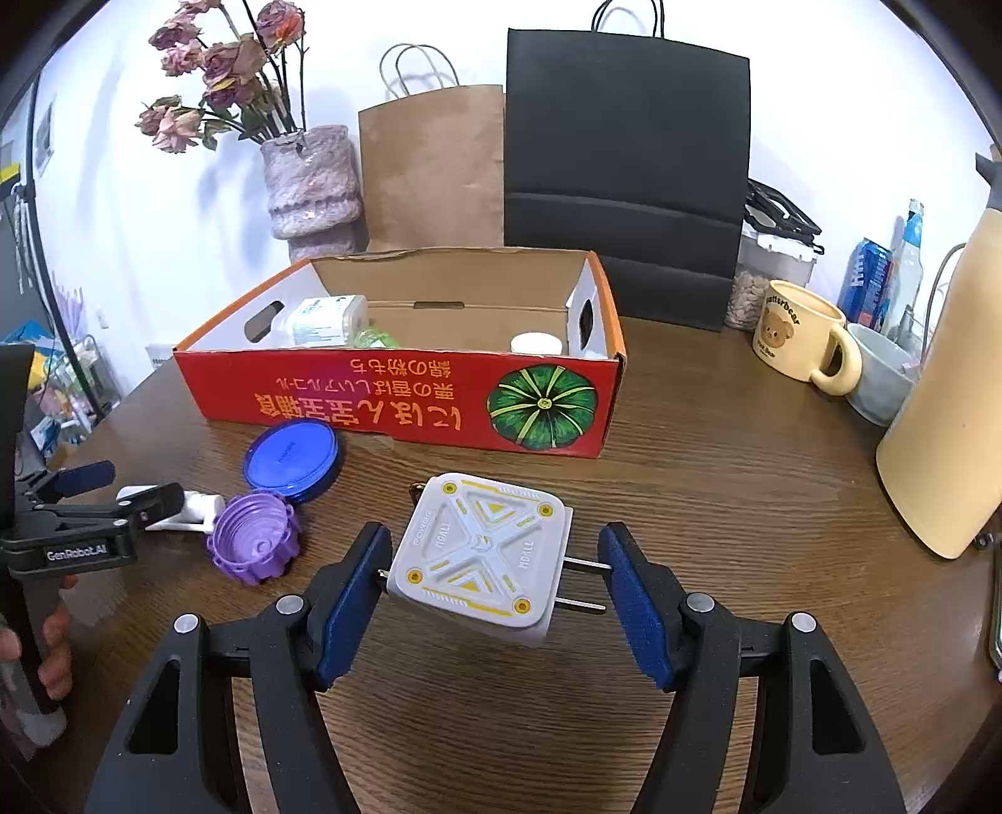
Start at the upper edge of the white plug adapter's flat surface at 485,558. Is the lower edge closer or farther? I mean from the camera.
closer
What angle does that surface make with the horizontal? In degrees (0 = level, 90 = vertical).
11°
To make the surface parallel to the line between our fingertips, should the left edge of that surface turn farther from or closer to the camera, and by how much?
0°
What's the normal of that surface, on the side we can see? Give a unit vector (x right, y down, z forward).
(0.01, -0.66, -0.75)
